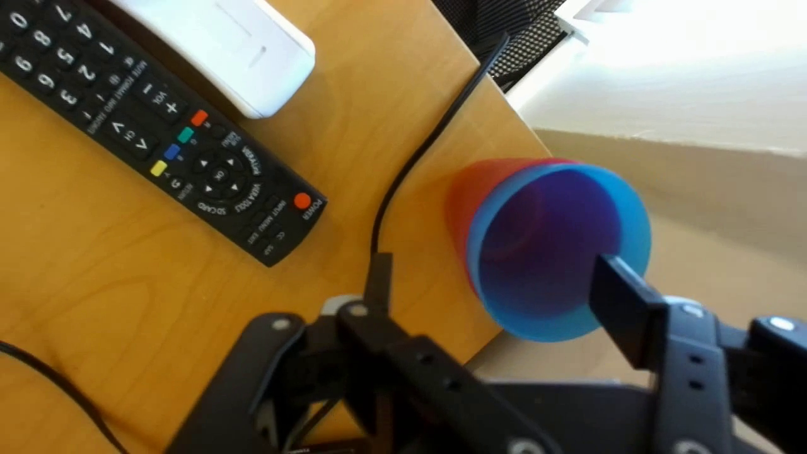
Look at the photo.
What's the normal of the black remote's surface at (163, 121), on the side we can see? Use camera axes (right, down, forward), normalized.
x=0.15, y=0.28, z=-0.95
